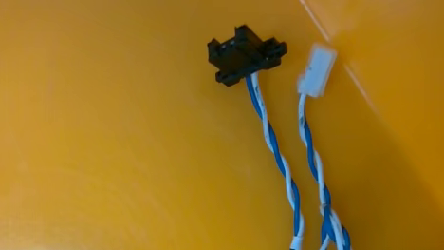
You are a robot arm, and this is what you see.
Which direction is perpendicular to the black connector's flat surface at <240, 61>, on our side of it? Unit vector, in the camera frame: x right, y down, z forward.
[0.07, 0.87, -0.49]

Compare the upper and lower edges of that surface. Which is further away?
lower

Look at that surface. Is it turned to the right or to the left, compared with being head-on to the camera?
right

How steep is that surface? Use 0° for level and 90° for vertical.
71°

